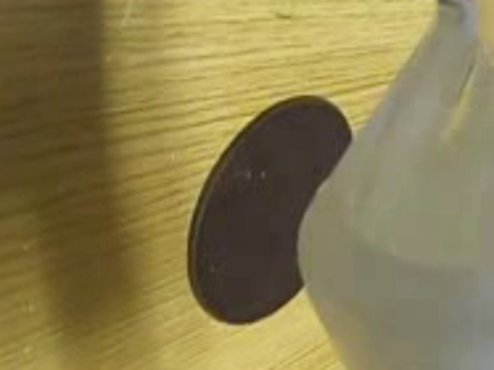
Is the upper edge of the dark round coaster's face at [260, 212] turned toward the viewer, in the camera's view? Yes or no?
yes
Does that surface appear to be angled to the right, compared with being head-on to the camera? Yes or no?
yes
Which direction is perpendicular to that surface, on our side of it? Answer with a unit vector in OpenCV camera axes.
x=0.73, y=0.32, z=-0.60
